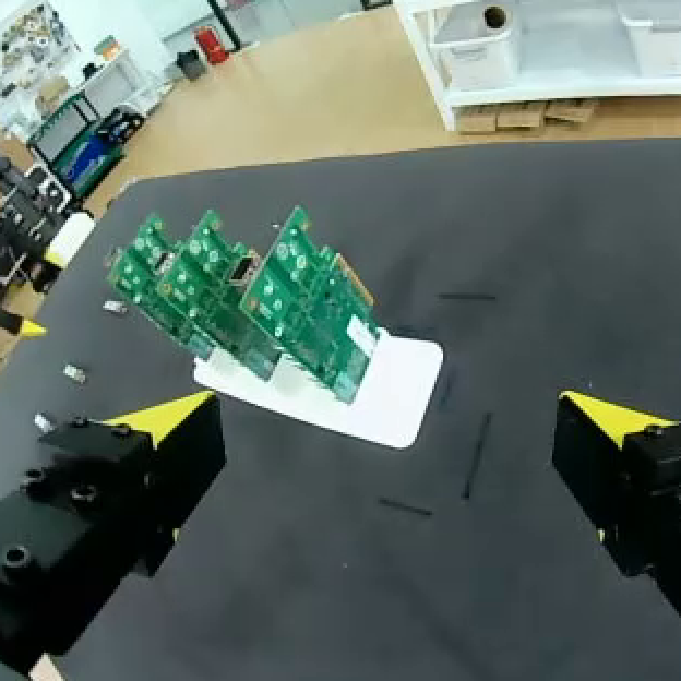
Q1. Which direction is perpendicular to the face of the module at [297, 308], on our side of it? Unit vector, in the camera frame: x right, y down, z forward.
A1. x=0.80, y=0.16, z=-0.58

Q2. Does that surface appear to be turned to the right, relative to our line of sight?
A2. Yes

